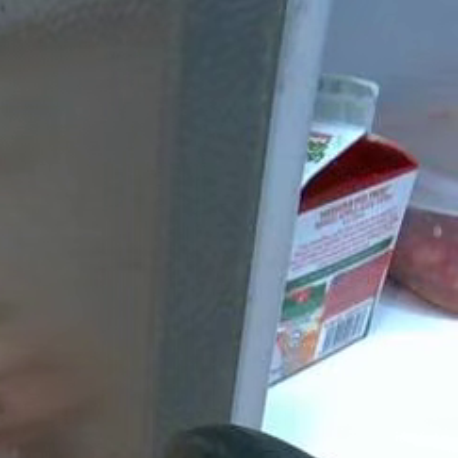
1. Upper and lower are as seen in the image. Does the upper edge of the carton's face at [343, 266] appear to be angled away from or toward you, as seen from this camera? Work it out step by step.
Normal (right, down, forward): [0.75, 0.32, -0.57]
Result: Toward me.
